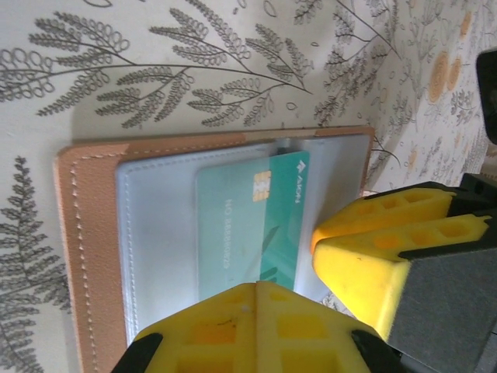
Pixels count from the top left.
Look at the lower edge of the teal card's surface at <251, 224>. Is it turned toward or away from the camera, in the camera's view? away
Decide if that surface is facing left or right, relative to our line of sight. right
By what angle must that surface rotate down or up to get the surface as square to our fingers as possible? turn it down by 3°
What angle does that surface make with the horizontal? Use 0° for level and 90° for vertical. 4°
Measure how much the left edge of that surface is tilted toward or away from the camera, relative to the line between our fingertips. toward by 40°
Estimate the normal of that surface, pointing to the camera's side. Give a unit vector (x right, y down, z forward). [0.63, 0.29, -0.72]
